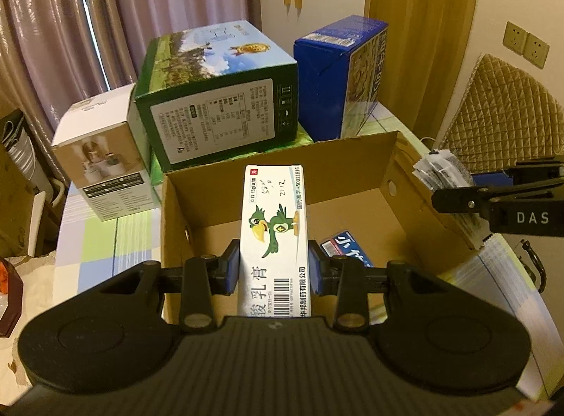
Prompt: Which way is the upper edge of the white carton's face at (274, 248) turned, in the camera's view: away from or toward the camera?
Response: Away.

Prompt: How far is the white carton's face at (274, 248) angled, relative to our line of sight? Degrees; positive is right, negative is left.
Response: 1

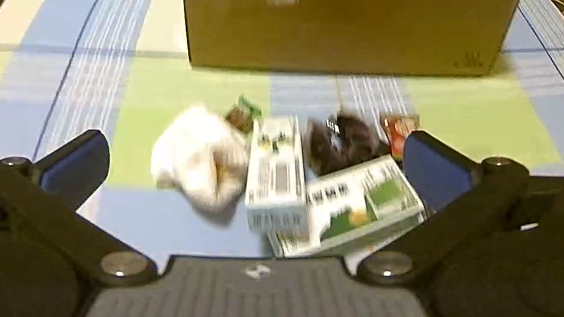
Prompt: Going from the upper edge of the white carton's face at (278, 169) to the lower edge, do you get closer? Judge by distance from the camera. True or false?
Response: True.

